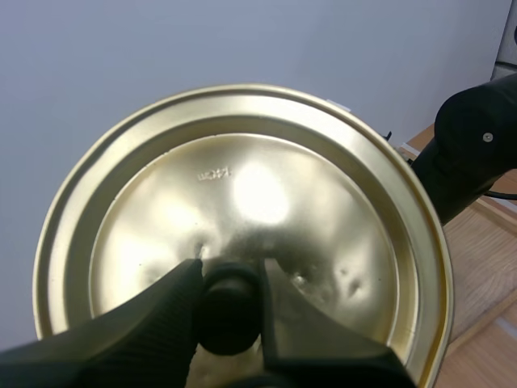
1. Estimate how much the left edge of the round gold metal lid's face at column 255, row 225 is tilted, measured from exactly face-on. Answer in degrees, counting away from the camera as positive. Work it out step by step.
Normal (right, down, forward): [-0.05, -0.01, -1.00]
Result: 3
